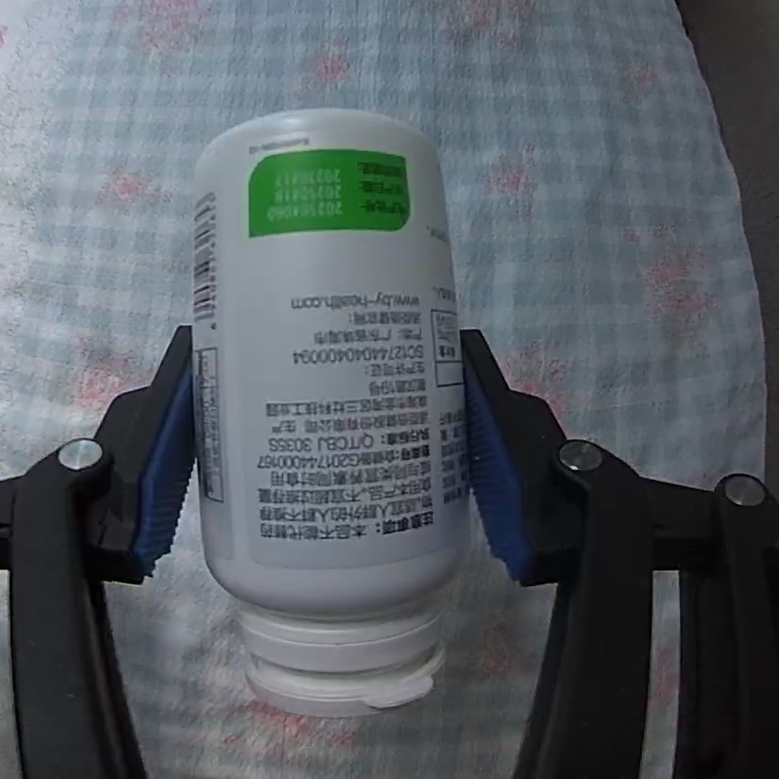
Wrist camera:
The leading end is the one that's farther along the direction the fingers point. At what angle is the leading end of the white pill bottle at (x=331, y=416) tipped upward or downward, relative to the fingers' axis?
58 degrees upward
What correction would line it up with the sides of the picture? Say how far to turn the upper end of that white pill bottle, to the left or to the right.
turn it 5 degrees to the right
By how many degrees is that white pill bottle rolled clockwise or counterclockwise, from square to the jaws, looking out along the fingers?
6 degrees counterclockwise
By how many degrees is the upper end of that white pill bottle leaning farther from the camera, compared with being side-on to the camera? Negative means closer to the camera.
-6
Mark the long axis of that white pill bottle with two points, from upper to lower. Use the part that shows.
(x=304, y=111) and (x=360, y=714)
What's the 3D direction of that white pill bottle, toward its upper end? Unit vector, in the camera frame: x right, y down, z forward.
[-0.10, -0.99, -0.04]
